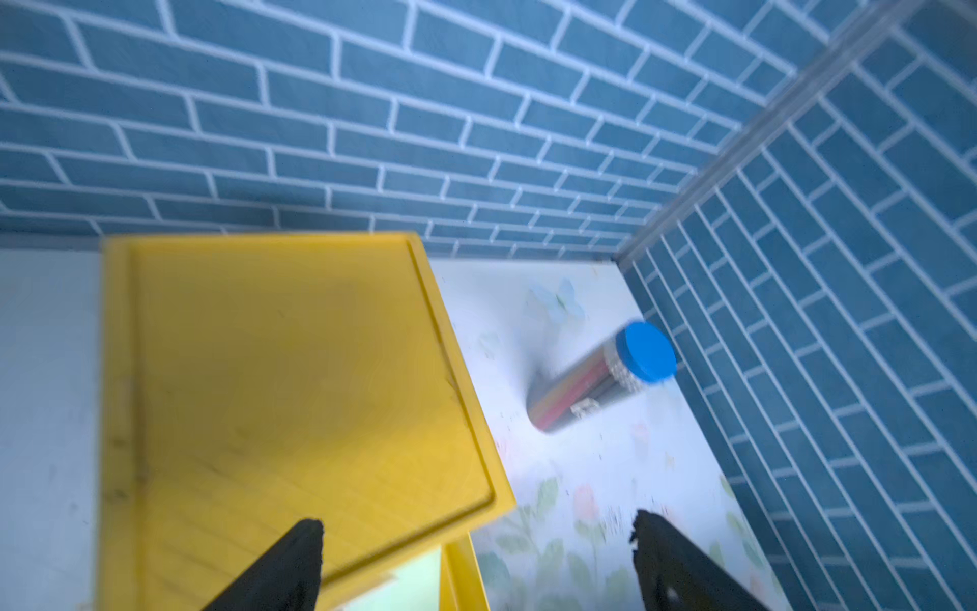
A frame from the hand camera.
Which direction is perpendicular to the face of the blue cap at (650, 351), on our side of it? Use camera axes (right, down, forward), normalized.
x=0.38, y=-0.48, z=-0.79
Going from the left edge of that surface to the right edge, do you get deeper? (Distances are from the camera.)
yes
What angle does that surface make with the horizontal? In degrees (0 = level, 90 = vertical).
3 deg
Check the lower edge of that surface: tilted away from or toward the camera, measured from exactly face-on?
toward
